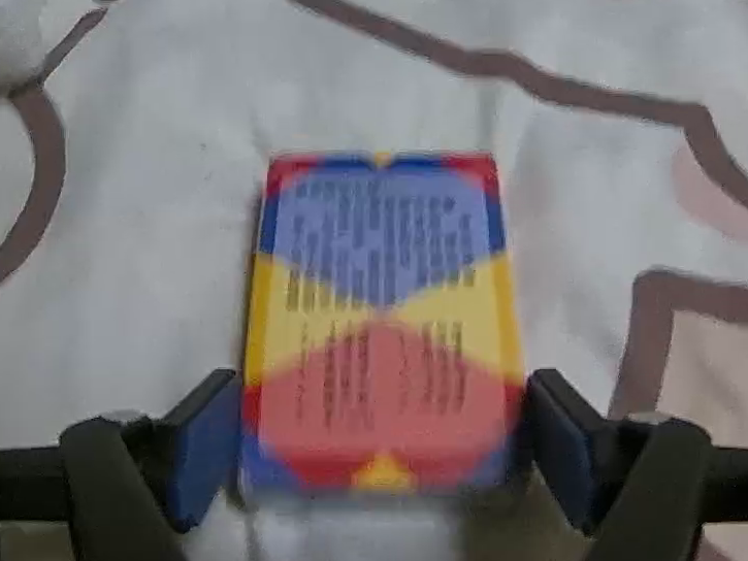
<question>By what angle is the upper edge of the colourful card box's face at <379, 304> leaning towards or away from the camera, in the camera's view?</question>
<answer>away by 29°</answer>
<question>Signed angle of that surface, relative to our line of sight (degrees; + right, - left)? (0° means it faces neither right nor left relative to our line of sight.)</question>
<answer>-1</answer>
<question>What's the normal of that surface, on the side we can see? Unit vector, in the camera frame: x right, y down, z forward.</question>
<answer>x=-0.03, y=-0.51, z=-0.86</answer>
